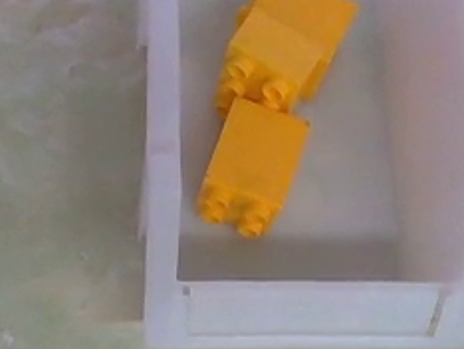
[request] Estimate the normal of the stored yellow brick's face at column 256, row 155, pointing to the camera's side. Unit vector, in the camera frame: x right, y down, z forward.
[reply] [0.18, -0.40, -0.90]
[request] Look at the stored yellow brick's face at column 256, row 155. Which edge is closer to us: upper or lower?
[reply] Lower
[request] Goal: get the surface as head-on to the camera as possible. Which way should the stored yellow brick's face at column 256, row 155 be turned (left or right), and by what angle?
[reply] Turn it left by 13°
